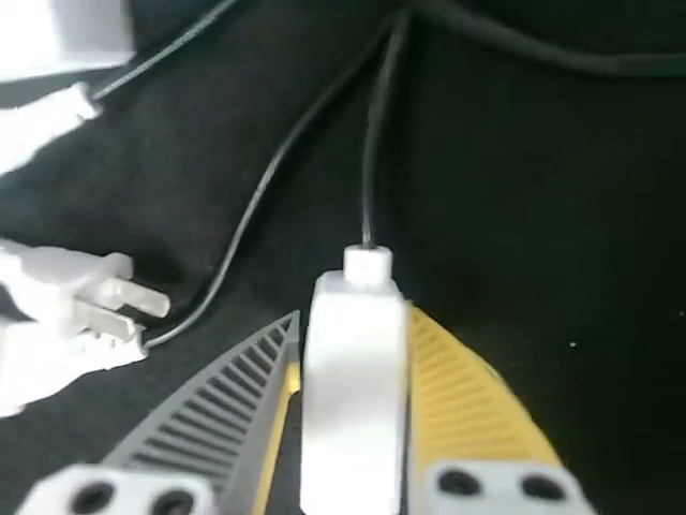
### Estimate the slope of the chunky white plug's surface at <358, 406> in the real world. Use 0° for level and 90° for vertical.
14°

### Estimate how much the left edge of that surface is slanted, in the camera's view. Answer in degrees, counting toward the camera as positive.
-3

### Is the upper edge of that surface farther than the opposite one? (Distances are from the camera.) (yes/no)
No

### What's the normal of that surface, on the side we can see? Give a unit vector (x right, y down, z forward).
x=-0.07, y=0.07, z=-1.00

